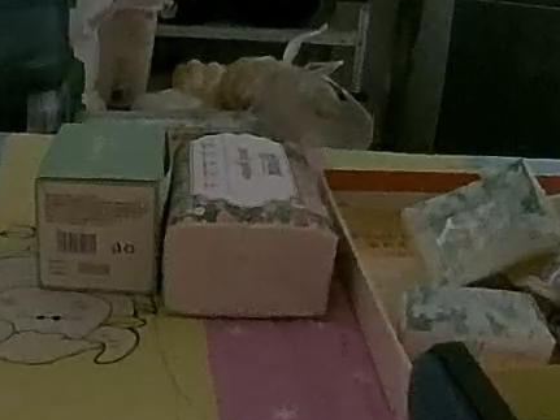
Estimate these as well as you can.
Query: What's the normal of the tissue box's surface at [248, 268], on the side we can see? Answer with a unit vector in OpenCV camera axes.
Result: x=0.12, y=0.39, z=-0.91
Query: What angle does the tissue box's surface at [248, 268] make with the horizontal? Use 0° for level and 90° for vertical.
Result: 89°
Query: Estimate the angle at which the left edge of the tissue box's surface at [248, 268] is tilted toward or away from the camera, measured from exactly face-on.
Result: 5° toward the camera
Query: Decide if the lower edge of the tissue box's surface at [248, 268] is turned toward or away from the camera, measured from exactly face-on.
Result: away from the camera
